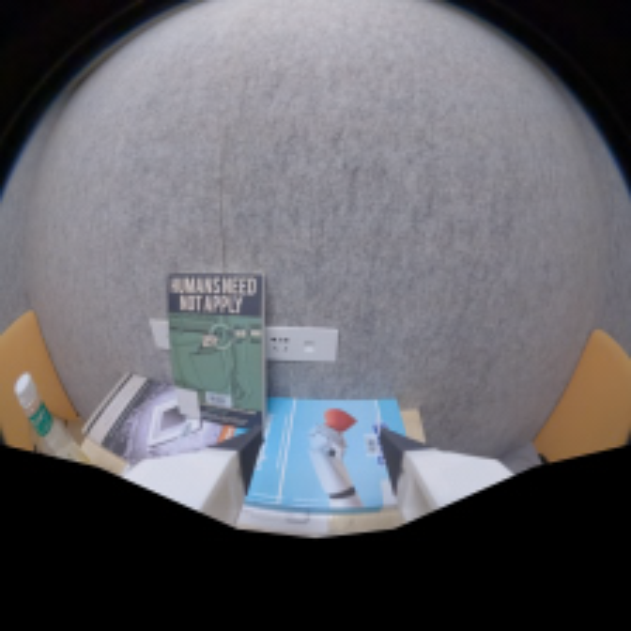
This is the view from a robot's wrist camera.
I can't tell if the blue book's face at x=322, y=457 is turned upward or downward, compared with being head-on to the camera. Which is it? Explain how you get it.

Normal (right, down, forward): (0.01, -0.91, -0.41)
Result: up

